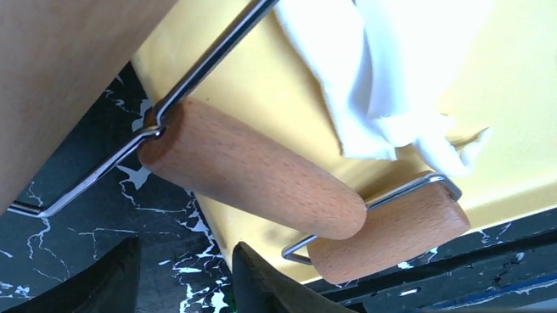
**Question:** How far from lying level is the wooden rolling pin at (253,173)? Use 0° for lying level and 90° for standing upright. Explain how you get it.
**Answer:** Ends: left (150,123); right (362,226)
Axis, right to left (right, down, forward): x=-0.63, y=-0.36, z=-0.69
Up: x=0.32, y=0.68, z=-0.66
Result: 1 deg

